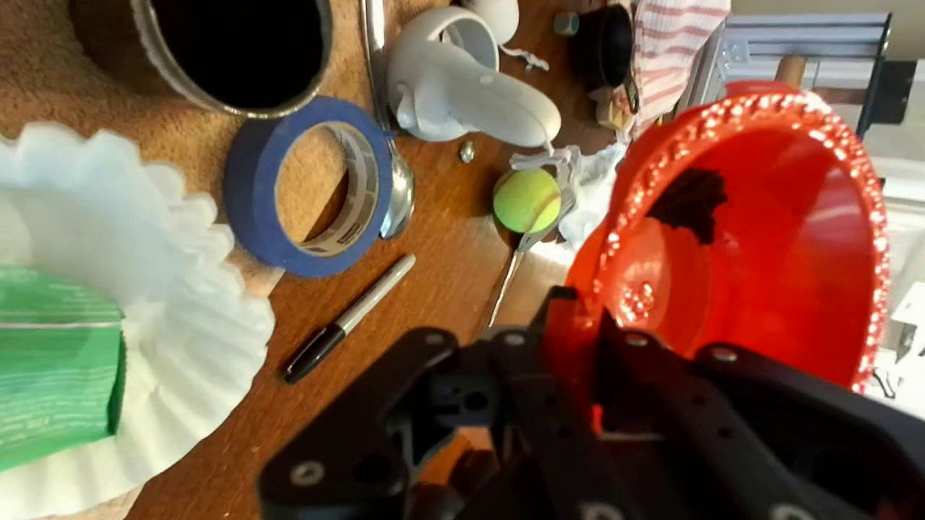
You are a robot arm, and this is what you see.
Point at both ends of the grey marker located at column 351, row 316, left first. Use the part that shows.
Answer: column 285, row 381 and column 414, row 255
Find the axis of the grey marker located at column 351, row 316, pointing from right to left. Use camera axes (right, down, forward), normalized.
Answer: x=-0.56, y=0.61, z=-0.56
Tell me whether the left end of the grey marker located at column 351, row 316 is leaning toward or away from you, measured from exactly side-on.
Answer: toward
